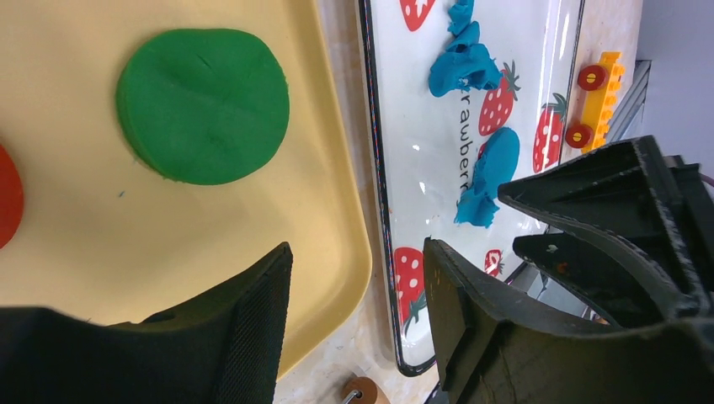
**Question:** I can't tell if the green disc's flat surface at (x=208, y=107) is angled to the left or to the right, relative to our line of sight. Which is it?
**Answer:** Right

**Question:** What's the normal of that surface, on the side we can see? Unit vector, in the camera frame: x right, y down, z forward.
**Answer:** x=0.68, y=0.28, z=-0.68

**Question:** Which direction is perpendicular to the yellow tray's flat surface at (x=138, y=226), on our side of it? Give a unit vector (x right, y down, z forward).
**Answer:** x=0.67, y=0.28, z=-0.69

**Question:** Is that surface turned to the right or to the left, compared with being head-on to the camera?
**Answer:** Right

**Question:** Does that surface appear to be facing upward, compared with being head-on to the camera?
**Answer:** No

